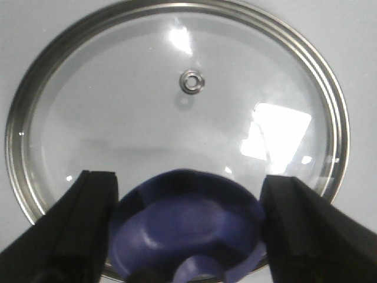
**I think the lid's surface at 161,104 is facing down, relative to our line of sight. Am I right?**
yes

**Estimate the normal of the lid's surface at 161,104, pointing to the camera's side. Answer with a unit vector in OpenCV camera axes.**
x=0.03, y=0.42, z=-0.91

